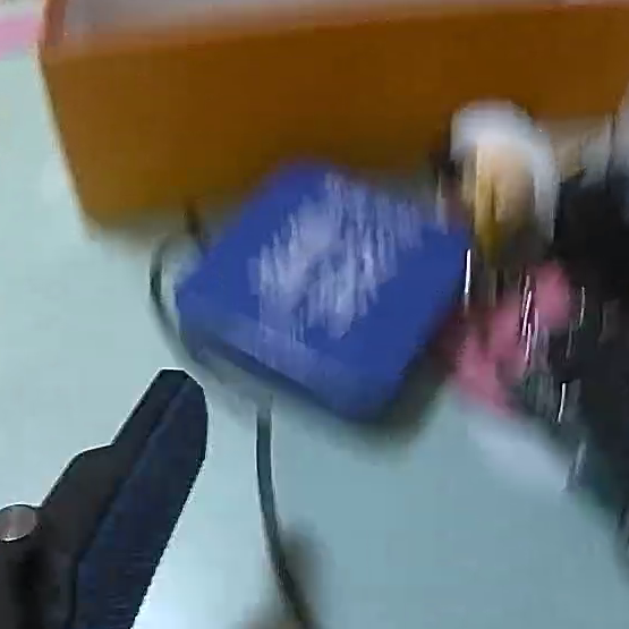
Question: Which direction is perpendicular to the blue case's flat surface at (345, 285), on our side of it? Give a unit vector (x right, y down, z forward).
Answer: [-0.03, -0.59, -0.80]

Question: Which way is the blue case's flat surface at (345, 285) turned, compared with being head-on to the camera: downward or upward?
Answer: up

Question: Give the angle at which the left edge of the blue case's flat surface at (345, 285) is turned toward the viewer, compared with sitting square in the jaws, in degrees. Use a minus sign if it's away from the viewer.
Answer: 4

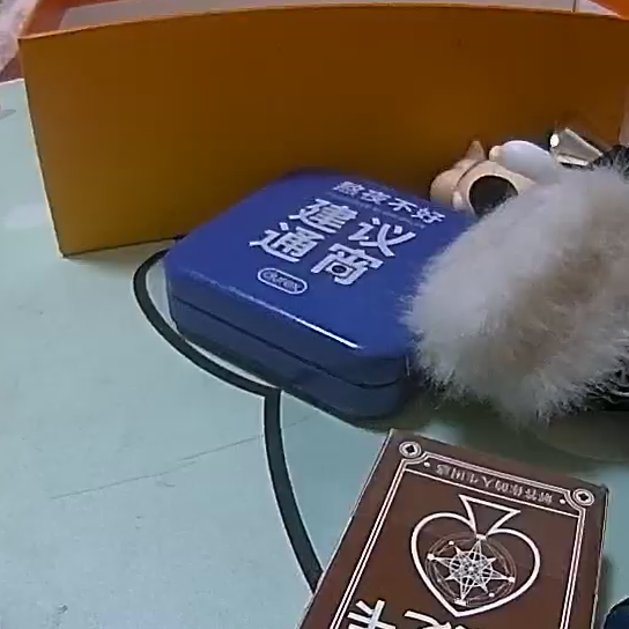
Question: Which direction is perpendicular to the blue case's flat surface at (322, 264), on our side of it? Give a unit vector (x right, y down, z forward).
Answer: [0.00, -0.76, -0.65]

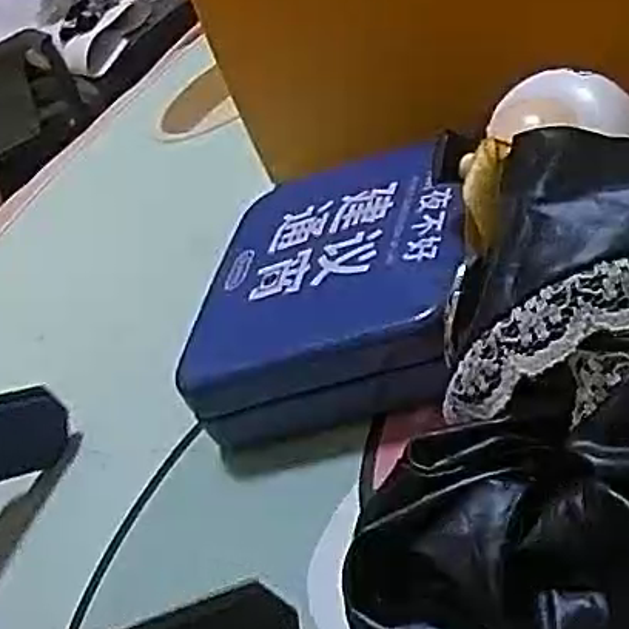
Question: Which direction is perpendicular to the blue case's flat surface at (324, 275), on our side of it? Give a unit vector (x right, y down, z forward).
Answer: [-0.46, -0.71, -0.54]

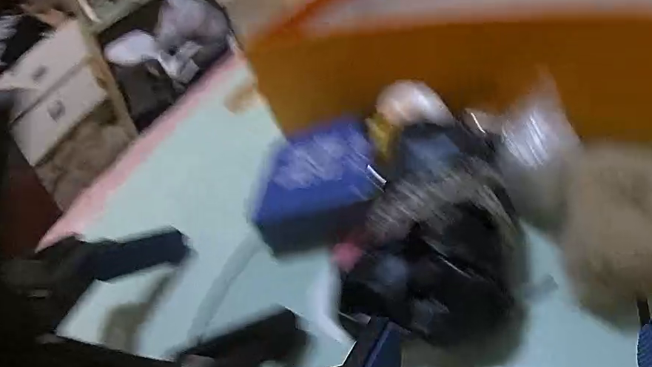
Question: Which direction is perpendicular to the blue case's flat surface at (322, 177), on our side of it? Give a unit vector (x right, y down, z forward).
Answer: [-0.45, -0.69, -0.56]

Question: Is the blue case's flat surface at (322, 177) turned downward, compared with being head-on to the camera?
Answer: nope

